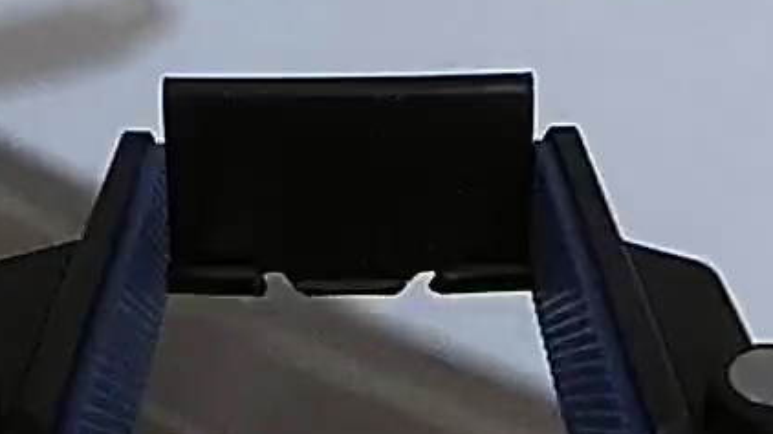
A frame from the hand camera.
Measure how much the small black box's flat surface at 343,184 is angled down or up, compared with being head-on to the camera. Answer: down by 16°
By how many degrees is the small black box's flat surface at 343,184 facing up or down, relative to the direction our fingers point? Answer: up by 13°
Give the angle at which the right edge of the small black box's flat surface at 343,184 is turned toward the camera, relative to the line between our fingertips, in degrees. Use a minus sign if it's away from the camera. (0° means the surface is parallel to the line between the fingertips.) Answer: 2
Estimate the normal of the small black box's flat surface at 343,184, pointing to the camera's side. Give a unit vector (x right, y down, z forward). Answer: [0.01, 0.31, -0.95]
